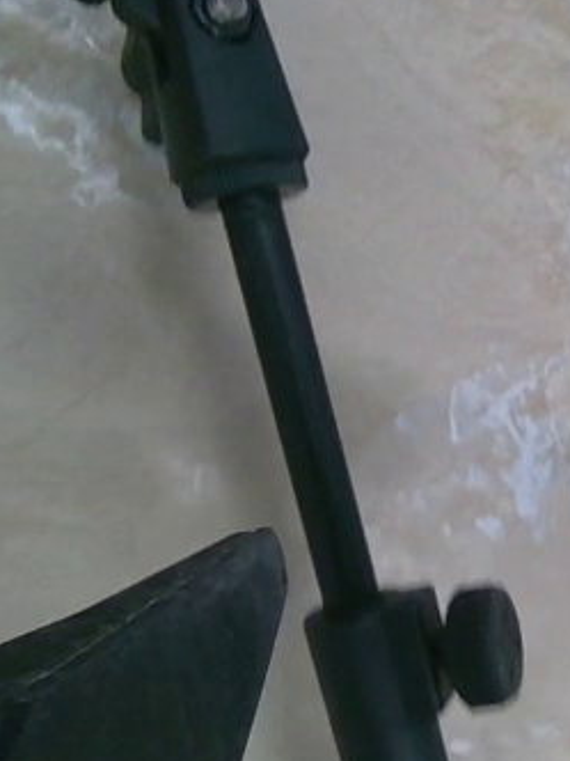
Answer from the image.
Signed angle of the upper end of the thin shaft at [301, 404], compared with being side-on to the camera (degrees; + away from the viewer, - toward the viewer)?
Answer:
-2
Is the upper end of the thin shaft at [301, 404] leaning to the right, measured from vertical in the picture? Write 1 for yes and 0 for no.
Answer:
0
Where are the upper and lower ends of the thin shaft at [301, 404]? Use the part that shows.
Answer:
[249, 194] and [353, 608]
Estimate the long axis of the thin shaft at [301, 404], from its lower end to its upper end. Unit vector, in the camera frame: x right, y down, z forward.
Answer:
(-0.23, -0.97, 0.00)
